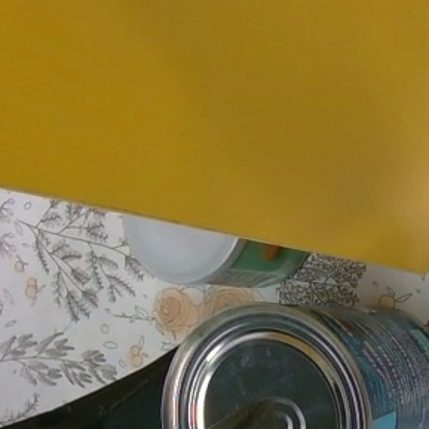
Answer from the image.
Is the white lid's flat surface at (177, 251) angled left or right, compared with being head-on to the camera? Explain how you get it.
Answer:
Normal (right, down, forward): x=-0.60, y=-0.07, z=-0.80
Result: left
